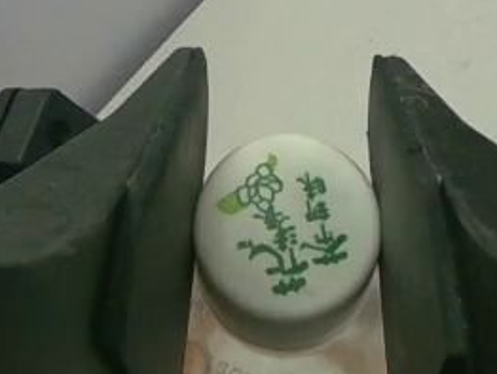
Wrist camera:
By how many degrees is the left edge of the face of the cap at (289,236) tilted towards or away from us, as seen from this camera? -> away from us by 2°
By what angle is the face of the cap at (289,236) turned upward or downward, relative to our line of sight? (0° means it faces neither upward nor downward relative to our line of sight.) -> upward by 17°
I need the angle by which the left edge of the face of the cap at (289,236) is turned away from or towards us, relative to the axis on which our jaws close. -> away from us by 1°
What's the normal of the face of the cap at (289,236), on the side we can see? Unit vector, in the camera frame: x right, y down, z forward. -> (-0.07, -0.34, -0.94)
